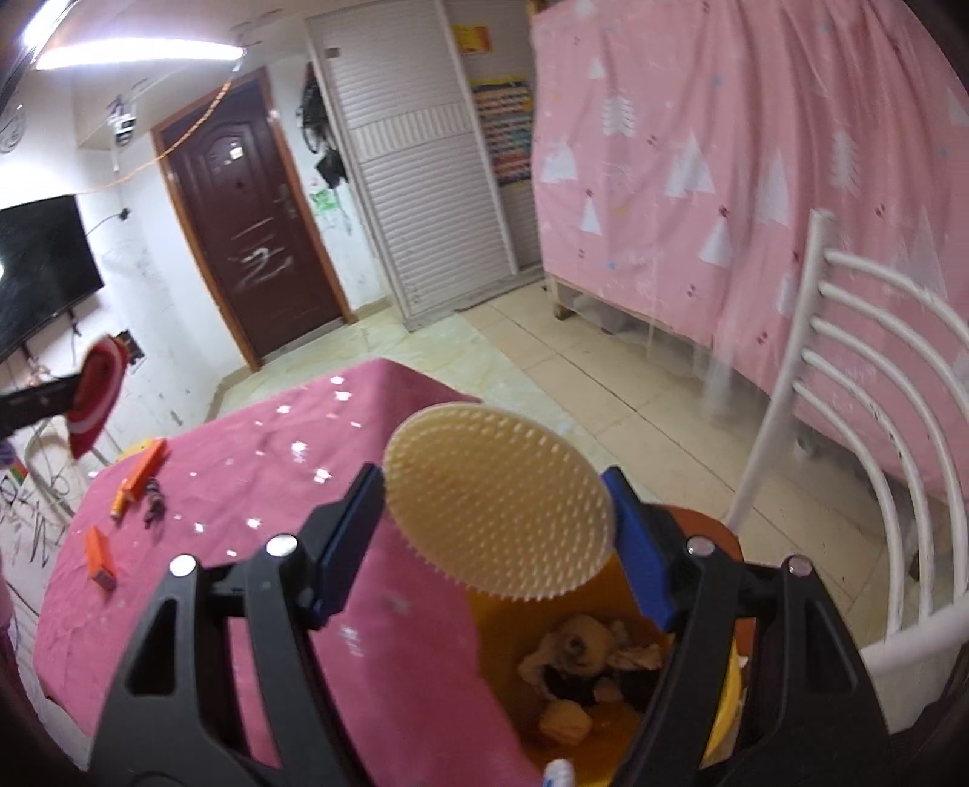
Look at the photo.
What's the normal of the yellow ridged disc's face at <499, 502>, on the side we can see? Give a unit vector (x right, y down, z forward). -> (-0.28, 0.14, -0.95)
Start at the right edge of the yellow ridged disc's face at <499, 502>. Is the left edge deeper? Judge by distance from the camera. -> Yes
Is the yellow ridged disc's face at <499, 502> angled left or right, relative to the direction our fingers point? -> Left
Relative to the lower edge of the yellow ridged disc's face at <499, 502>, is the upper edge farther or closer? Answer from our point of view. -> Closer
